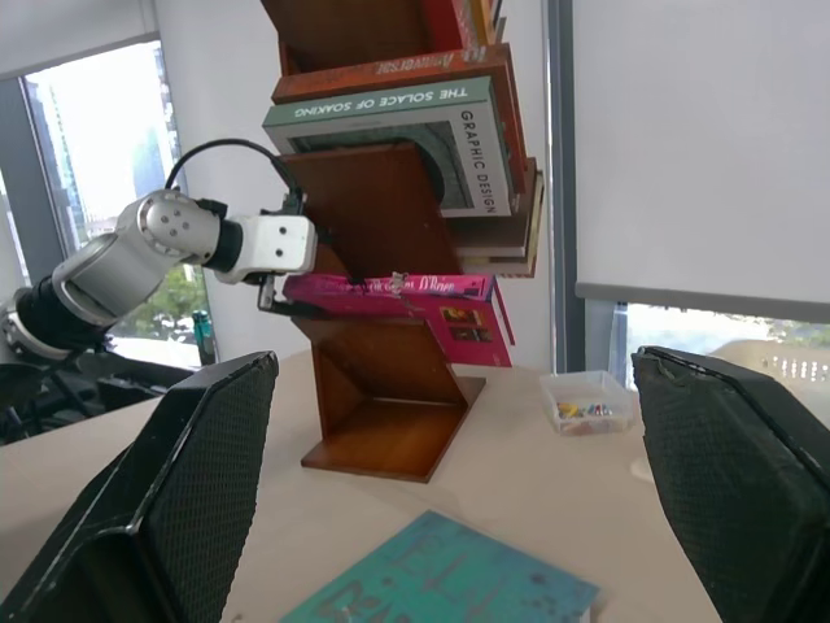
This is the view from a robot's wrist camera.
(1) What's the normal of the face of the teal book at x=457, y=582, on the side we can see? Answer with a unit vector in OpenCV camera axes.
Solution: (-0.11, -0.97, -0.24)
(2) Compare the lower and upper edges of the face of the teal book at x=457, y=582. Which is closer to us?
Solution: lower
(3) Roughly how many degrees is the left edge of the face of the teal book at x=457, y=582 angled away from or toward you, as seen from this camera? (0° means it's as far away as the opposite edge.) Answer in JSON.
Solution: {"direction": "away", "degrees": 6}
